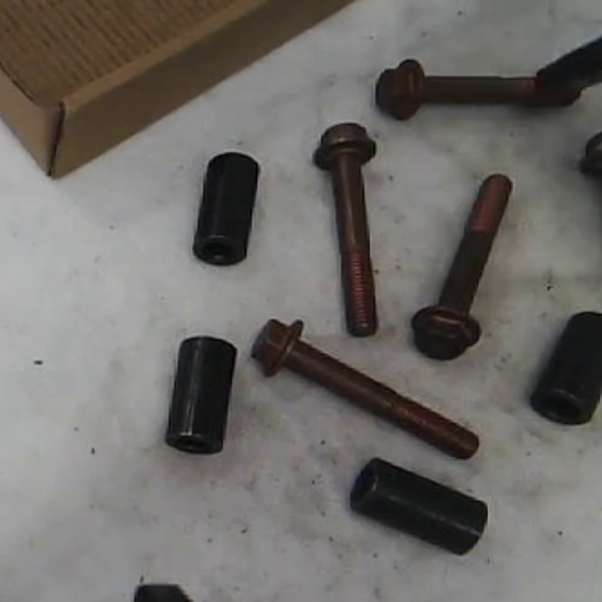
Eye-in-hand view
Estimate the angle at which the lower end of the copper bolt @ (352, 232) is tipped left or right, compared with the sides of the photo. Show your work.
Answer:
Ends: lower (365, 336); upper (339, 124)
Result: Right by 7°
